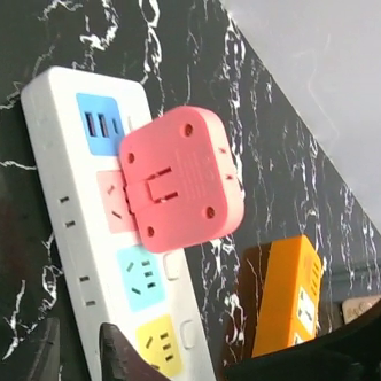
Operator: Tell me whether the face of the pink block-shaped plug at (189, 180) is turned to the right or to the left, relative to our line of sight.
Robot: To the left
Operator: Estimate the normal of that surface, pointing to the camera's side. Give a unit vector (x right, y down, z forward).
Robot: [-0.51, 0.00, -0.86]
